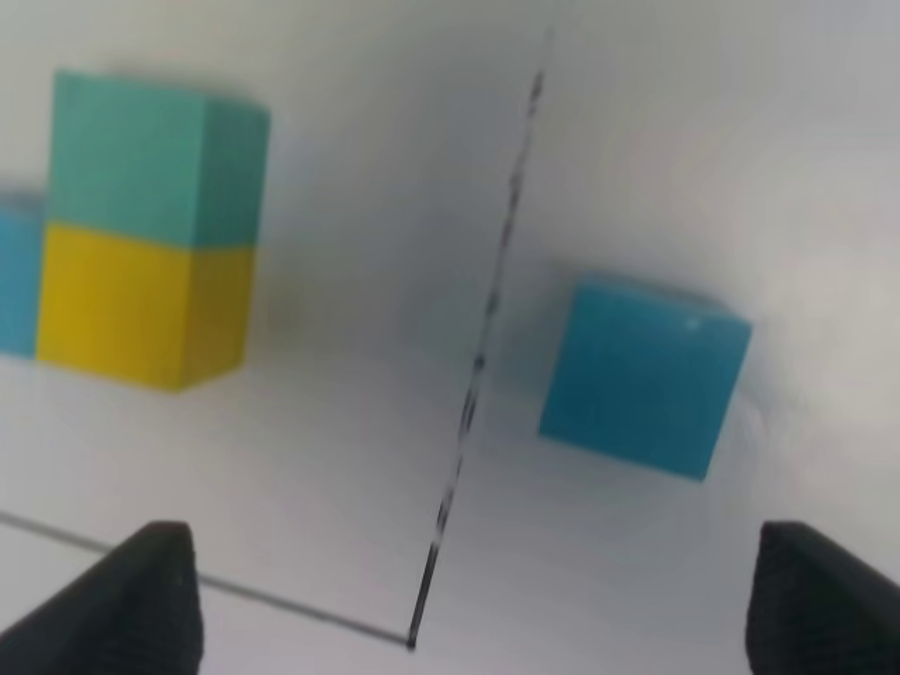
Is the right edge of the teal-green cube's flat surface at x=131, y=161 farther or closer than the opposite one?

closer

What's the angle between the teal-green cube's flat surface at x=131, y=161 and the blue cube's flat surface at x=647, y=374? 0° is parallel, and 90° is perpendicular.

3 degrees

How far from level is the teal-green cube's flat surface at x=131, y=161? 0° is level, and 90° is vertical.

3 degrees

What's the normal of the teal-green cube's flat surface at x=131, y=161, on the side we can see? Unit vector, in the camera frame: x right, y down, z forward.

(-0.15, 0.22, -0.96)

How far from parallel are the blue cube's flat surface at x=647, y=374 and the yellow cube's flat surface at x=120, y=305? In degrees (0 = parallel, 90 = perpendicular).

3 degrees

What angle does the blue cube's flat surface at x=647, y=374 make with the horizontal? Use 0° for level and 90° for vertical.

2 degrees

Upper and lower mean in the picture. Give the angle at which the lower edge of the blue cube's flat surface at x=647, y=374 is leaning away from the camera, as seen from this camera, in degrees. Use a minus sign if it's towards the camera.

17

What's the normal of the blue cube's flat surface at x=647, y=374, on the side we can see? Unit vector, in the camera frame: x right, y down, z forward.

(-0.18, 0.25, -0.95)

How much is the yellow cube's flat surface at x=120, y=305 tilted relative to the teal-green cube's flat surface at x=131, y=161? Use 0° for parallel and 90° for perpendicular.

1 degree

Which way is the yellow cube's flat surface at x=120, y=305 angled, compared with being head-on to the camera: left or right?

left

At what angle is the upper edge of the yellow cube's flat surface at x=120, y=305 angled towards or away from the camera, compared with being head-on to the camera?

12 degrees towards the camera

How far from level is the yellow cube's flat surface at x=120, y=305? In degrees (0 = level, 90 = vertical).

3 degrees

